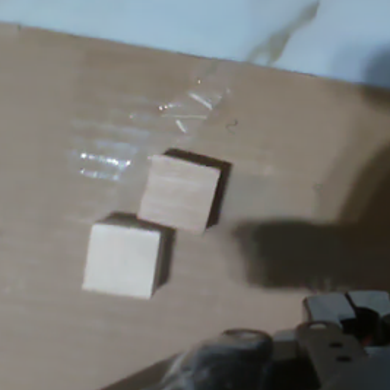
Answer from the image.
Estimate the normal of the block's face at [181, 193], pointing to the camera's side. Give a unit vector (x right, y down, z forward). [-0.06, 0.02, -1.00]
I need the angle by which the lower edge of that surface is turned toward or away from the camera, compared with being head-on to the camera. 1 degree away
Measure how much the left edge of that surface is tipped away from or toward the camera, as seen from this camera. 5 degrees away
